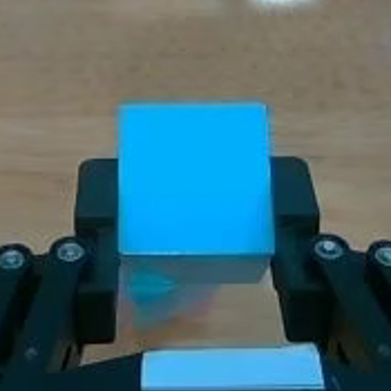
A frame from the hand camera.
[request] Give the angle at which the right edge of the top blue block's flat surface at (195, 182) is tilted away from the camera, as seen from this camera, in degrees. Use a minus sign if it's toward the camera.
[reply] 1
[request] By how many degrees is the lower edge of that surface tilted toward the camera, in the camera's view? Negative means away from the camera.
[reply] 22
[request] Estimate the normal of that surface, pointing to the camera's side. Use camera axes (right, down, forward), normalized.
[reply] x=0.02, y=-0.36, z=-0.93
